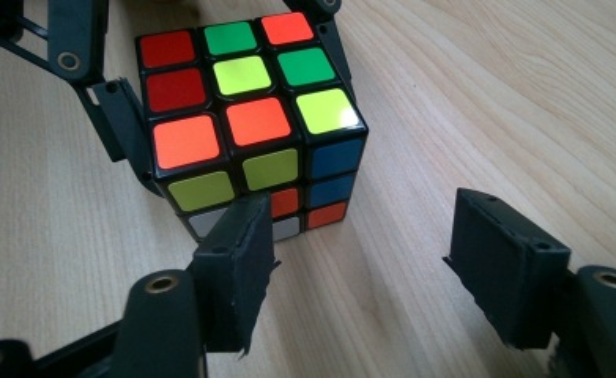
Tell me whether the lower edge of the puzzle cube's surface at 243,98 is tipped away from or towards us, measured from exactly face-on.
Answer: Towards
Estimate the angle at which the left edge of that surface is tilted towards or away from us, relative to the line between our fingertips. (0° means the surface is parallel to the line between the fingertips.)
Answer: 6 deg towards
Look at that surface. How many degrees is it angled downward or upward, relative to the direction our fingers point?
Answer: 45 deg up
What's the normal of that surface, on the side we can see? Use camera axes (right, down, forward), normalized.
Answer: x=0.04, y=-0.45, z=-0.89
